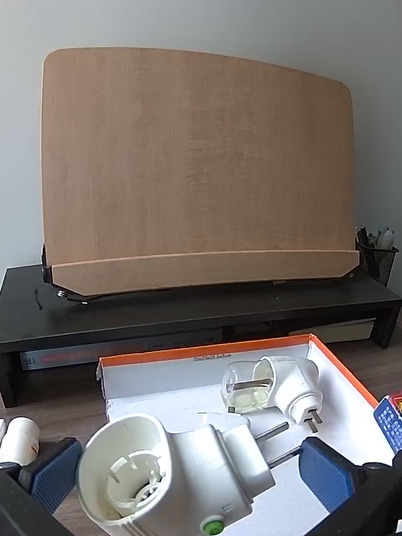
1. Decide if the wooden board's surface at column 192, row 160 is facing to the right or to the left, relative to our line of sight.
to the right
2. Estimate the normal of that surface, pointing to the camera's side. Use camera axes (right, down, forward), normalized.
[0.33, 0.10, -0.94]
